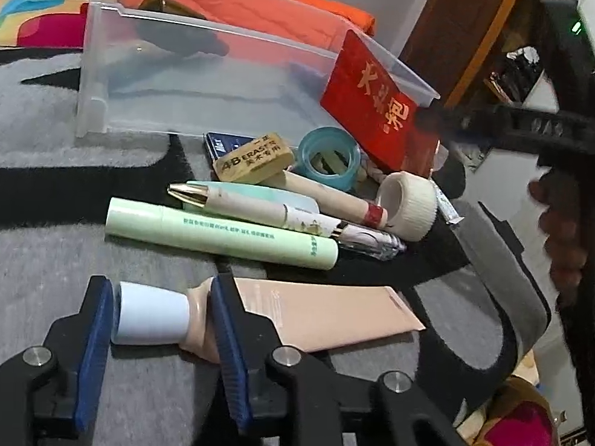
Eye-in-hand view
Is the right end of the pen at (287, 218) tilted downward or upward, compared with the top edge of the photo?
Down
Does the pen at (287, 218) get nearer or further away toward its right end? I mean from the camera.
Further away
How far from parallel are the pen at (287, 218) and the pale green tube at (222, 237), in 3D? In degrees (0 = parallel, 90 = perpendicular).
8°
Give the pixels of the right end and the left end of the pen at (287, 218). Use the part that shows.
(405, 249) and (168, 187)
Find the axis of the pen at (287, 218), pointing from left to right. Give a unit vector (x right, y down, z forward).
x=0.81, y=0.21, z=0.55
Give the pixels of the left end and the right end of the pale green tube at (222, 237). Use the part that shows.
(107, 216) and (337, 255)
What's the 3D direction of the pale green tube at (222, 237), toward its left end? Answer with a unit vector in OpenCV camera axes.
x=-0.88, y=-0.16, z=-0.44
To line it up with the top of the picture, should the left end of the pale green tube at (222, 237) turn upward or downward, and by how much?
Turn it down by 10°
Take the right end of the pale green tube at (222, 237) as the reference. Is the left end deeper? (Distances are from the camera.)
No
